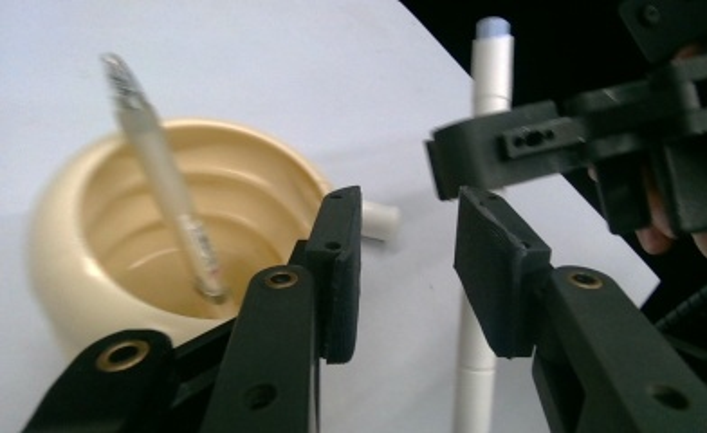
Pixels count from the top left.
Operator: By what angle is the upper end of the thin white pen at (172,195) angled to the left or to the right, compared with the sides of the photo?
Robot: to the left by 24 deg
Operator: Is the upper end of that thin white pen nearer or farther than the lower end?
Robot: nearer
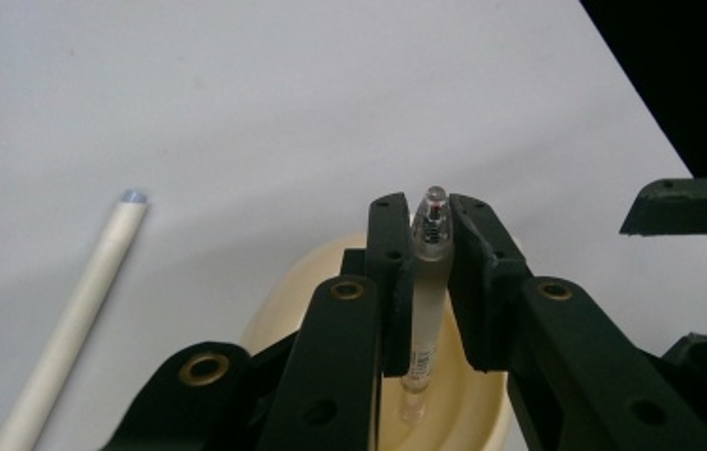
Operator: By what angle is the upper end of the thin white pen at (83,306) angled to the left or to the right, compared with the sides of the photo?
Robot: to the right by 26 deg
